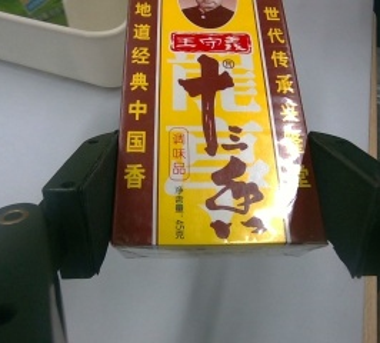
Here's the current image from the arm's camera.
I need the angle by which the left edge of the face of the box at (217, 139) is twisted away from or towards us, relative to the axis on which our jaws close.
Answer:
3° towards us
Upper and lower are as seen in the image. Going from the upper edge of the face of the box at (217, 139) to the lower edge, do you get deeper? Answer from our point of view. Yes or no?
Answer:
no
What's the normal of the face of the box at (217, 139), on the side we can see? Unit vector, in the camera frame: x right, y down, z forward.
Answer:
[0.04, -0.38, -0.93]
